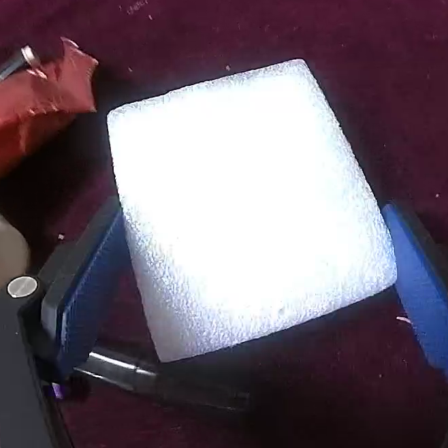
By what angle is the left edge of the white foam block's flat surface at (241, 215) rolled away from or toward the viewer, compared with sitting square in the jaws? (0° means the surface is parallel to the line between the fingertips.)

7° away

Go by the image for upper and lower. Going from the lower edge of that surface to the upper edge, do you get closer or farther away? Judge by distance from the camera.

farther away

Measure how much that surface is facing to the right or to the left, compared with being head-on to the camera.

9° left

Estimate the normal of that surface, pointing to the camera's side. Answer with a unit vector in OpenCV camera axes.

x=-0.18, y=-0.26, z=-0.95

